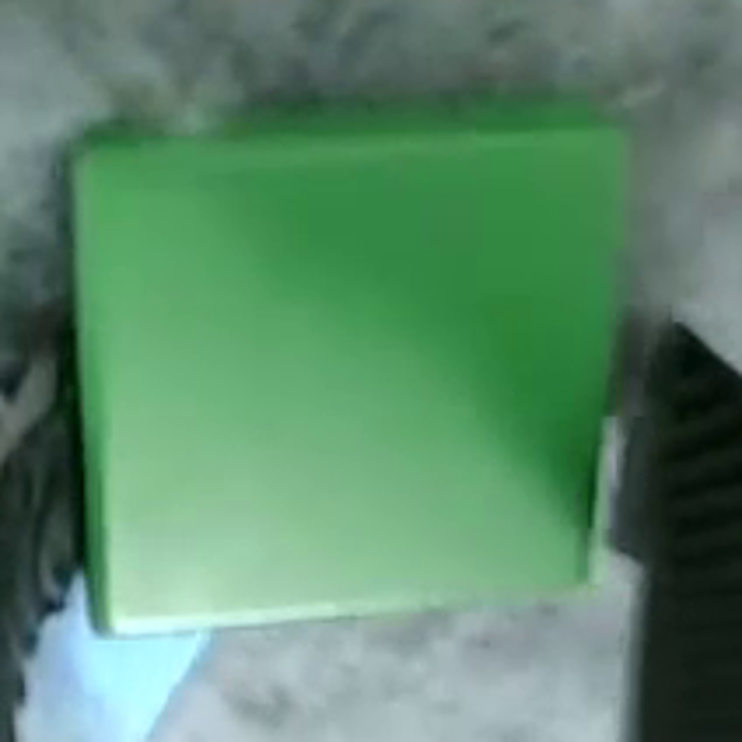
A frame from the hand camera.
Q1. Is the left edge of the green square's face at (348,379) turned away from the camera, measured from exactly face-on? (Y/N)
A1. N

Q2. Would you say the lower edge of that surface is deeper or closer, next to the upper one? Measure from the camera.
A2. Deeper.

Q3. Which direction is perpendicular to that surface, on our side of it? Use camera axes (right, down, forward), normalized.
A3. x=0.18, y=0.55, z=-0.81

